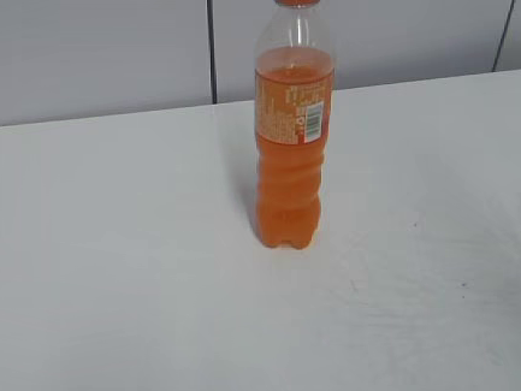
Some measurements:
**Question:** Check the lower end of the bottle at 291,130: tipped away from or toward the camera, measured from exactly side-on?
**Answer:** away

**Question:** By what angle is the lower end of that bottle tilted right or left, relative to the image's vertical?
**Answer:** 2° left

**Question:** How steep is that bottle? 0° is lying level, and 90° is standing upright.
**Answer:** 84°

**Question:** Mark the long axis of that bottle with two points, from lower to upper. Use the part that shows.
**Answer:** 288,248 and 295,0

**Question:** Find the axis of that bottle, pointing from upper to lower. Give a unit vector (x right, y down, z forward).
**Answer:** [0.01, 0.86, 0.50]

